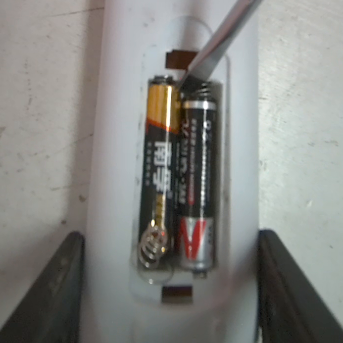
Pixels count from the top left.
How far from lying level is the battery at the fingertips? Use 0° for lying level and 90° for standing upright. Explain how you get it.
Ends: lower column 152, row 269; upper column 164, row 76
Axis, upper to lower (right, down, forward): x=-0.07, y=0.99, z=0.13
Up: x=0.20, y=0.11, z=-0.97
Result: 1°

